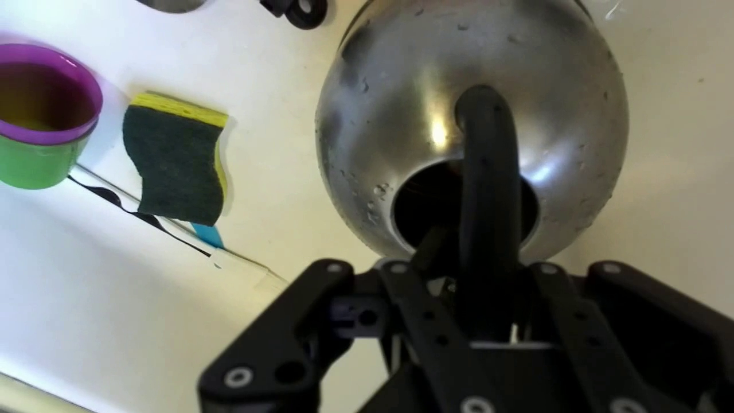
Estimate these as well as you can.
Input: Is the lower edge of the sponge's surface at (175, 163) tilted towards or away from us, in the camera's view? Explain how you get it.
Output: Normal (right, down, forward): [0.05, 0.67, -0.74]
Result: Away
